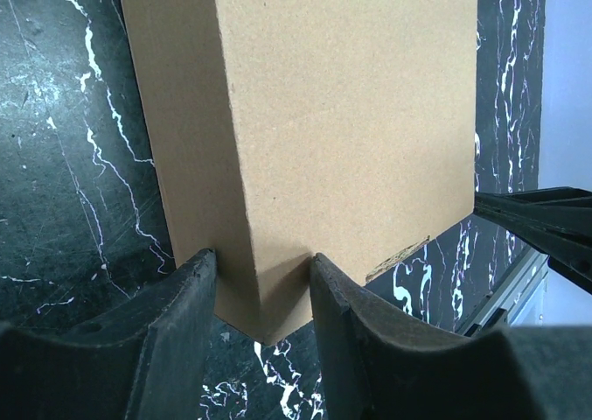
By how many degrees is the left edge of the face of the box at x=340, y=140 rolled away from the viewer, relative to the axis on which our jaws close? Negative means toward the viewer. -40
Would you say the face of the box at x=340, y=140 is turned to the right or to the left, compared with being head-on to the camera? To the right
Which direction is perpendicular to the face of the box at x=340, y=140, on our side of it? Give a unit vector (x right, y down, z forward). (0.70, 0.12, -0.71)
